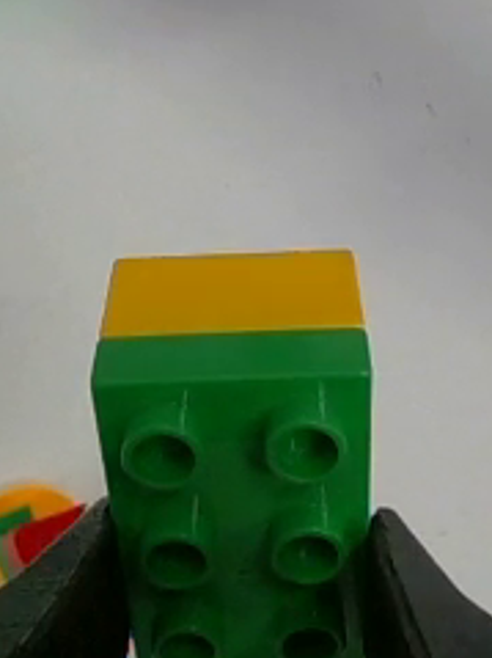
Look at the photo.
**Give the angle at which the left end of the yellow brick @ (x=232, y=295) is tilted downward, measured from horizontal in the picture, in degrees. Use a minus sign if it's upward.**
2

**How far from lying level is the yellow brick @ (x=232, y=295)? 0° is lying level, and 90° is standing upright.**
32 degrees

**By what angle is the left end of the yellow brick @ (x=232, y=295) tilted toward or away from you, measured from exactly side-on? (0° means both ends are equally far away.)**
2 degrees away

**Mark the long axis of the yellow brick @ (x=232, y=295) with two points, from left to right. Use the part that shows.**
(x=100, y=300) and (x=362, y=289)

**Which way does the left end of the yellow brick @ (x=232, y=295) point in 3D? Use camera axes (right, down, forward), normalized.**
[-1.00, 0.04, 0.02]

